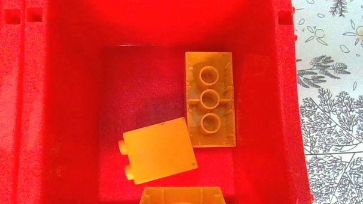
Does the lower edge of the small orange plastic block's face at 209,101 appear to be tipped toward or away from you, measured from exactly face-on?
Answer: Toward.
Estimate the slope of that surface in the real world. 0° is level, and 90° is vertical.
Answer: 2 deg.
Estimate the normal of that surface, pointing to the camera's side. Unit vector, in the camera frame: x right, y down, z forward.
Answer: (0.06, -0.21, -0.98)
